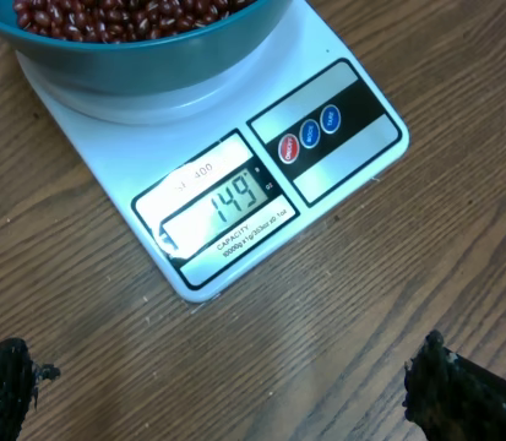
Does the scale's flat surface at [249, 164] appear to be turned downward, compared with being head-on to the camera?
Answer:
no
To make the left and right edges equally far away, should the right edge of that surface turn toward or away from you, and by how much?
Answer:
turn it toward me by 7 deg
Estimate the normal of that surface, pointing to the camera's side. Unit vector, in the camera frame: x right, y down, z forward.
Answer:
[0.12, -0.13, -0.98]
